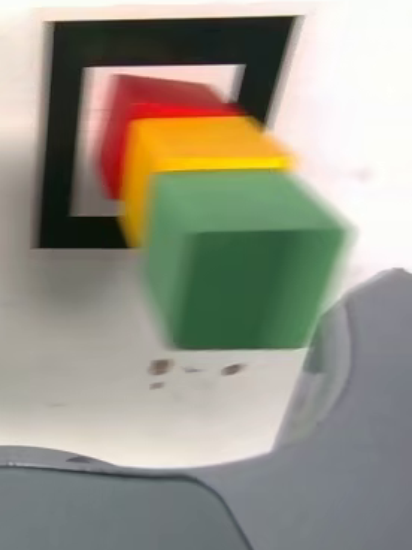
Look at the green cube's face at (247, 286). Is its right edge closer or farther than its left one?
Farther.
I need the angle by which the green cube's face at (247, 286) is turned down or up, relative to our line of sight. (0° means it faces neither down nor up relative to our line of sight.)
34° down.
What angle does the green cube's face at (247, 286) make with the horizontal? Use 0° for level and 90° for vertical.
3°.
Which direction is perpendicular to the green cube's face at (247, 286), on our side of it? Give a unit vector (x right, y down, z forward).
[0.27, 0.52, -0.81]
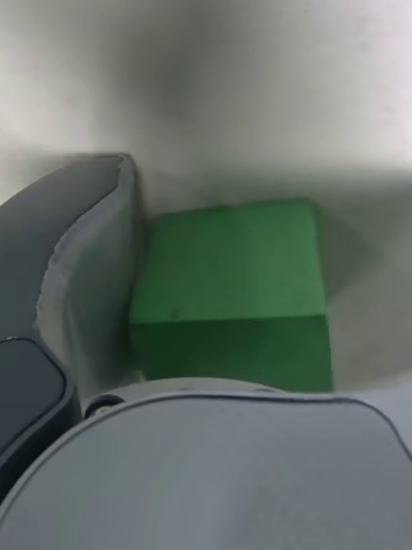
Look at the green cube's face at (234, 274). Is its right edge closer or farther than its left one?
Closer.
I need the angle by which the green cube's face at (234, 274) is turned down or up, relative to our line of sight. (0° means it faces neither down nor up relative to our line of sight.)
48° up.
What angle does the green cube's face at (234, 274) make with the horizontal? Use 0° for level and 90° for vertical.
89°.
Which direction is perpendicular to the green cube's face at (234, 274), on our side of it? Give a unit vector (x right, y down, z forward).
[-0.16, -0.74, -0.66]
